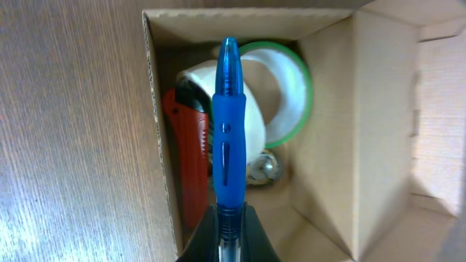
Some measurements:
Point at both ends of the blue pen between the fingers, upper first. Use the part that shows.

(228, 37) and (230, 260)

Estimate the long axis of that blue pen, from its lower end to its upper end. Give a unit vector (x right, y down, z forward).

[-0.01, -1.00, -0.08]

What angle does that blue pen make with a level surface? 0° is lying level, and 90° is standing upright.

3°.

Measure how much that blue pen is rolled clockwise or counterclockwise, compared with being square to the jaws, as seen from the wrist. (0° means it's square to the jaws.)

1° CCW.

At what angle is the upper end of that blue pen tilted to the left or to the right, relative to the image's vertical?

1° left.

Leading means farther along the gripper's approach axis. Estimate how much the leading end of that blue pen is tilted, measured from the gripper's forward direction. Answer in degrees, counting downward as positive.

-70

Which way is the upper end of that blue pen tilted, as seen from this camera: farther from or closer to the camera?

Closer.

